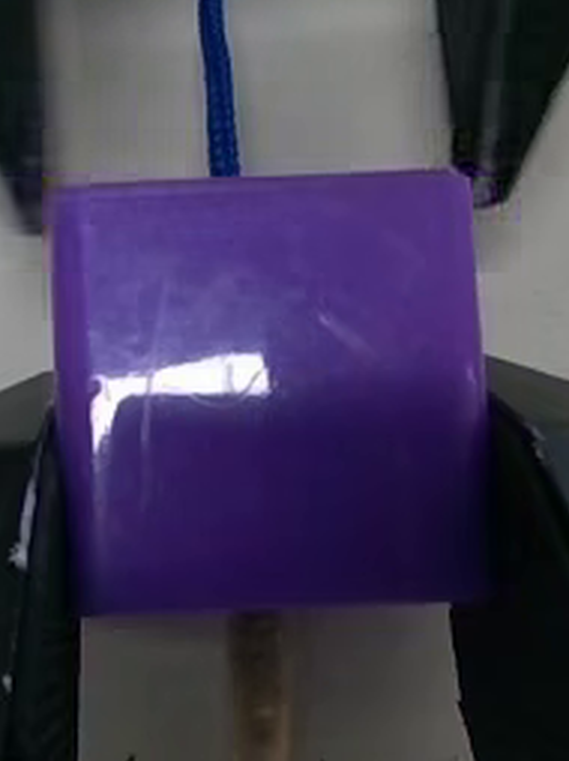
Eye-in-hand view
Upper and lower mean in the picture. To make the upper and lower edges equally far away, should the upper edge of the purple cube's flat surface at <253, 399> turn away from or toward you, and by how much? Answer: Turn it 7 deg toward me
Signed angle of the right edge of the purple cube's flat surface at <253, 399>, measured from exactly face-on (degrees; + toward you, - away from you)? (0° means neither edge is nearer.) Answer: -2
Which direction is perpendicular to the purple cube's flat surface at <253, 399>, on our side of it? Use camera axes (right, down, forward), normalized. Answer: [0.06, -0.14, -0.99]
